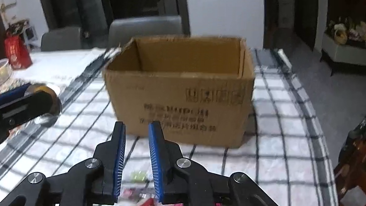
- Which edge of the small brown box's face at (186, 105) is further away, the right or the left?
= Left.
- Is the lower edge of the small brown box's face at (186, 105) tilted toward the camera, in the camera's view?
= No.
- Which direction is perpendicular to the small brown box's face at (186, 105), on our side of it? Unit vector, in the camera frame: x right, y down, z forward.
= (-0.20, 0.65, -0.74)
